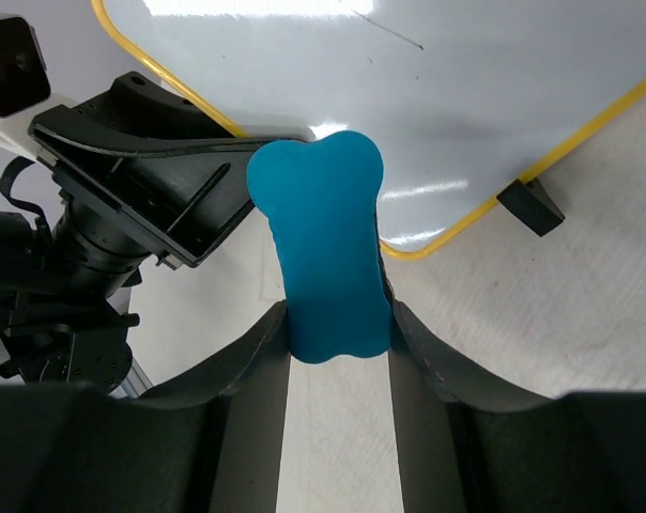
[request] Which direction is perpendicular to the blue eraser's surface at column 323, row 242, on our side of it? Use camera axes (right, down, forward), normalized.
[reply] (-0.02, 0.21, -0.98)
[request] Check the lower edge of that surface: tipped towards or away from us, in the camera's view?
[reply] Away.
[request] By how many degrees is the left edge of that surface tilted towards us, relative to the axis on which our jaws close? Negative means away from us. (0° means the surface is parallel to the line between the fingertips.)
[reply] 2
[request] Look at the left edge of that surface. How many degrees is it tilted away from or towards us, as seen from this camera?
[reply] 1 deg away.
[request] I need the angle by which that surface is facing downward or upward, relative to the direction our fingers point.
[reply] 38 deg up.
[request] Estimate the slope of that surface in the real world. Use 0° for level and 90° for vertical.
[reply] 42 deg.
